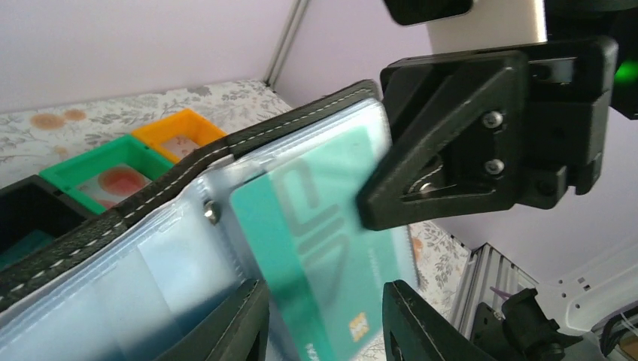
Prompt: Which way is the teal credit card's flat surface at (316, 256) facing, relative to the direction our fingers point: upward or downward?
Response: up

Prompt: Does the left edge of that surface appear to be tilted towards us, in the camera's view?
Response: yes

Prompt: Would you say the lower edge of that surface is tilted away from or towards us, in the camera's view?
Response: away

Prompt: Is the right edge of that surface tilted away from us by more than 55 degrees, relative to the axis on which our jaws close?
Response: no

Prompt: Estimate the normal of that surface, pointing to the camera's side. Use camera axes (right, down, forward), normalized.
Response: x=0.58, y=0.16, z=-0.80

